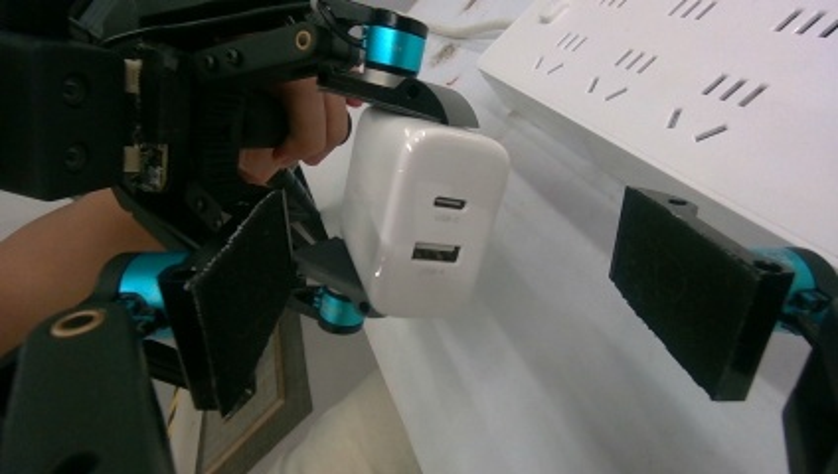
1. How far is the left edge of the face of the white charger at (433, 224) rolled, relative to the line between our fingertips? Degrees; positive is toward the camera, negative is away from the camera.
11
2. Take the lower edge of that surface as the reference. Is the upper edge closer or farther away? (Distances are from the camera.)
closer
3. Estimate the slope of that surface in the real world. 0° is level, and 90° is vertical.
80 degrees
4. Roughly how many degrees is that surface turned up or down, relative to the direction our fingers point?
down by 5 degrees
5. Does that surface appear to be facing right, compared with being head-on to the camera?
yes
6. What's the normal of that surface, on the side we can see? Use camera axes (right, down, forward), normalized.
[0.19, 0.39, -0.90]
